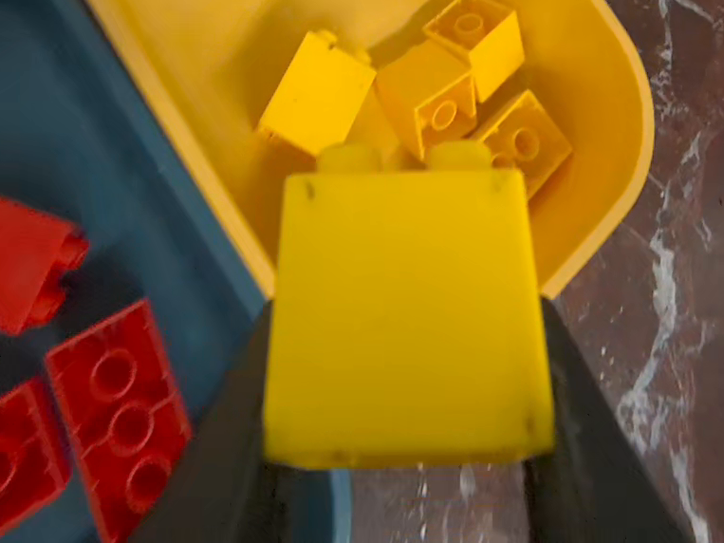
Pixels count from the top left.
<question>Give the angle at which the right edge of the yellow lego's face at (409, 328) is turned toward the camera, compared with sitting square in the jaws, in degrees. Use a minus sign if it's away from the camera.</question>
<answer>-1</answer>
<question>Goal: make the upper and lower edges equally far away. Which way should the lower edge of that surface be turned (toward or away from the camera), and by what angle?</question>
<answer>Turn it 8° away from the camera</answer>
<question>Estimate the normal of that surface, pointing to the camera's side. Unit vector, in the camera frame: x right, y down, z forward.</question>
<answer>(-0.04, -0.20, -0.98)</answer>
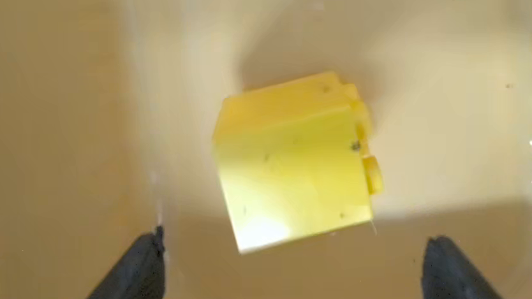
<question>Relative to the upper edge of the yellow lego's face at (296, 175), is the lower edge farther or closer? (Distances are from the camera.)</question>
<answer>Farther</answer>
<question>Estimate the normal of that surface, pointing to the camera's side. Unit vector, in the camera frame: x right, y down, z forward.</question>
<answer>(-0.14, 0.34, -0.93)</answer>
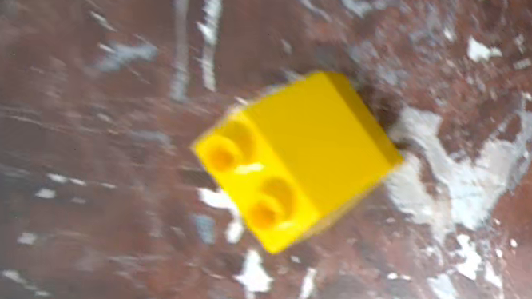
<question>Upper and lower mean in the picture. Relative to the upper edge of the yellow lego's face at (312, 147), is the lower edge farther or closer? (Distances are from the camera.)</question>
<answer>Closer</answer>
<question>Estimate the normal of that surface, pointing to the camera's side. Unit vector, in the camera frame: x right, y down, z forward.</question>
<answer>(0.16, -0.36, -0.92)</answer>
